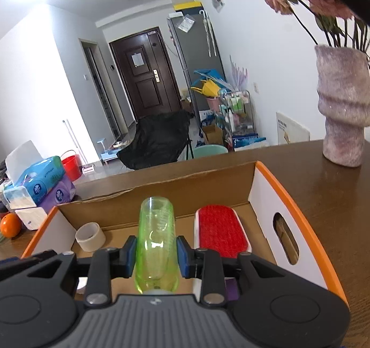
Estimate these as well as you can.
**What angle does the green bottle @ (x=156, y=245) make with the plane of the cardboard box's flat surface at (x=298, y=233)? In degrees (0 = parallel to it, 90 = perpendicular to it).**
2 degrees.

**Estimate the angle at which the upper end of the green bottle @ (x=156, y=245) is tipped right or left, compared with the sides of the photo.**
1 degree right.

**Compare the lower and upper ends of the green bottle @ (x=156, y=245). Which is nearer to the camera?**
Lower.

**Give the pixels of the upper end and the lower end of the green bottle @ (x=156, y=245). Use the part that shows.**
(x=156, y=196) and (x=155, y=293)

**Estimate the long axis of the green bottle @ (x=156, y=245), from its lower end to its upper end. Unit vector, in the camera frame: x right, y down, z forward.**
x=-0.11, y=-0.56, z=0.82

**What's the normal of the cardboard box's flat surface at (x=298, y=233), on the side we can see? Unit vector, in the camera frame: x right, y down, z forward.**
x=-1.00, y=0.04, z=-0.06

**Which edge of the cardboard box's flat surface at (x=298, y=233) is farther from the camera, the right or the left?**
Left.

